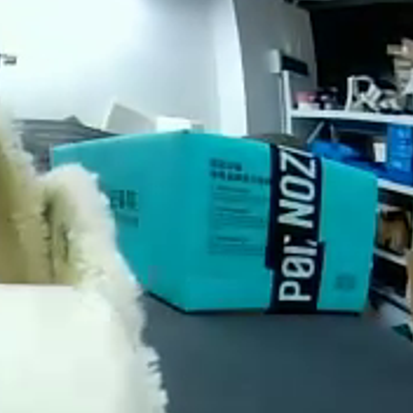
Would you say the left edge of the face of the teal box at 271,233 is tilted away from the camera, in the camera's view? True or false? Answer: false
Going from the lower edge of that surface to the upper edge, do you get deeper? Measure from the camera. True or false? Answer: false
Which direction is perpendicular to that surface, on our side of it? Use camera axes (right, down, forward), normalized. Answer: (0.54, 0.10, -0.84)
